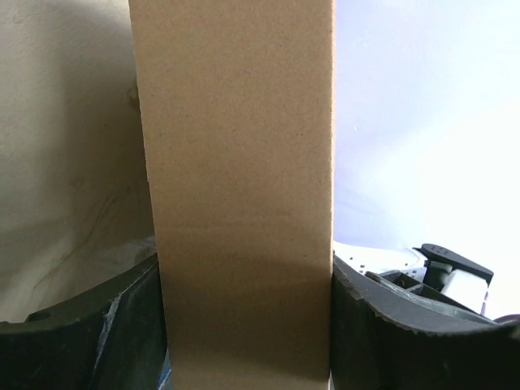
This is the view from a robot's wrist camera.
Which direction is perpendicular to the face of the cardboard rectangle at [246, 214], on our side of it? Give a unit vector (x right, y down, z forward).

[-0.03, 0.17, -0.98]

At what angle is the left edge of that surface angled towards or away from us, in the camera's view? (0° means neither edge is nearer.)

Away by 4°.

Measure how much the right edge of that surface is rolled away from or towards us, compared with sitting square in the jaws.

Towards by 2°.

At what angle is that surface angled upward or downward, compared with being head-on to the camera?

Down by 14°.

